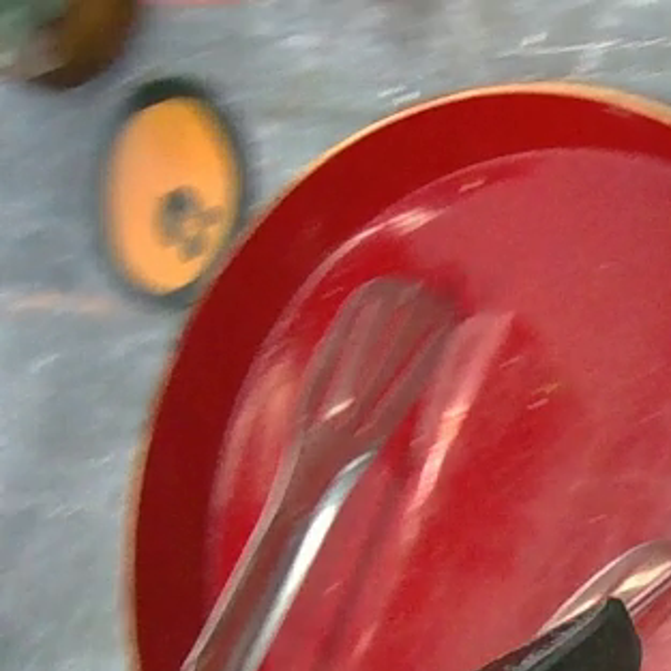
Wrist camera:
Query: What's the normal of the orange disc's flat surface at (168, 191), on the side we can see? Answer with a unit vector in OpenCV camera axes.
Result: x=-0.74, y=-0.17, z=-0.65
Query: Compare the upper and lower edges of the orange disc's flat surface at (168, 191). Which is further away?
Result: upper
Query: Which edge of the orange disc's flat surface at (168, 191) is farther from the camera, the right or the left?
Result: left
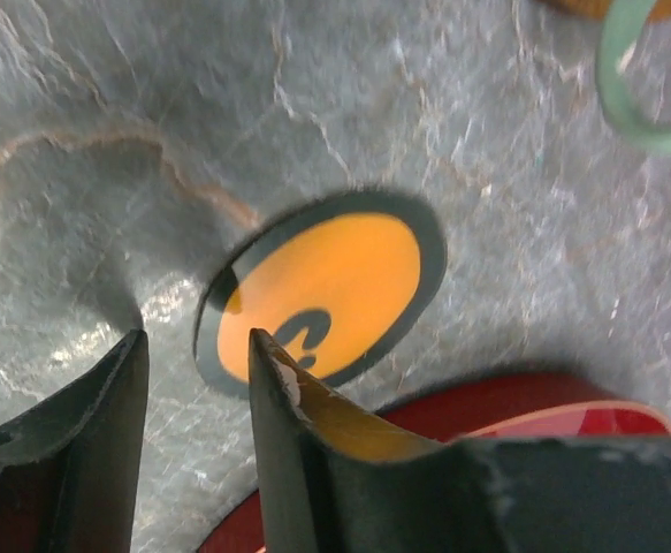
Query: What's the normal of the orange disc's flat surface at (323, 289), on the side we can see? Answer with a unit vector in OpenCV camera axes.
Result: x=0.46, y=0.55, z=-0.69
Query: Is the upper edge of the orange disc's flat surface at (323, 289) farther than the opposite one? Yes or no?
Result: no
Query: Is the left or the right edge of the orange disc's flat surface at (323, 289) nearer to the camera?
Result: left
